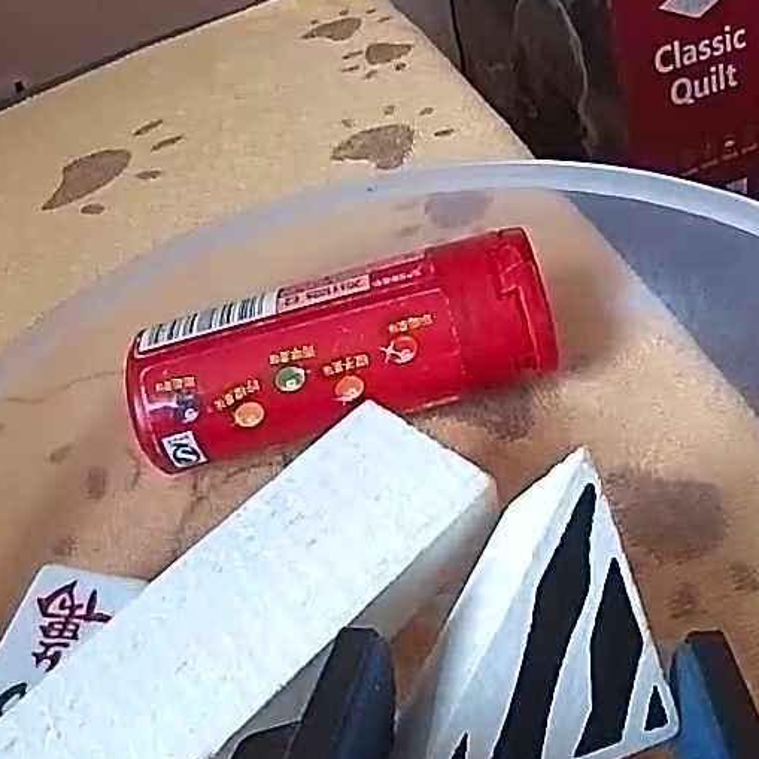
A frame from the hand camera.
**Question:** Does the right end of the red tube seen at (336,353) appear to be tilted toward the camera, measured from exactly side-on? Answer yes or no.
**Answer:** Yes

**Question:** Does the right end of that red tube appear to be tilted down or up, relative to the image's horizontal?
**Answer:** Up

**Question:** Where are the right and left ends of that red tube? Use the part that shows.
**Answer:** (547,296) and (128,415)

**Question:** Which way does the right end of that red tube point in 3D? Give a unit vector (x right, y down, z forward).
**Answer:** x=0.96, y=-0.26, z=-0.12

